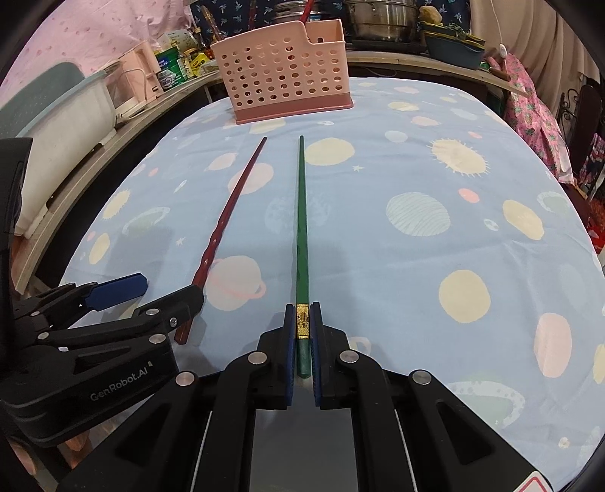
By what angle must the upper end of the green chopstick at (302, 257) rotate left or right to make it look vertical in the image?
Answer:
Turn it right by 1 deg
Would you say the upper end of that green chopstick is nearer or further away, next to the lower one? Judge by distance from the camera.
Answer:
Further away
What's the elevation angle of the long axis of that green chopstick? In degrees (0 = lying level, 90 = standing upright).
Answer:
2 deg
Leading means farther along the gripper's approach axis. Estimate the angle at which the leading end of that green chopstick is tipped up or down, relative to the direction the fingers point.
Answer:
Up by 38 deg
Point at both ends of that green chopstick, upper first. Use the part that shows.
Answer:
(301, 136) and (304, 379)
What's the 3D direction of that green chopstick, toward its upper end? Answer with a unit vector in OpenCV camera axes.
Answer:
(-0.01, -0.77, 0.63)
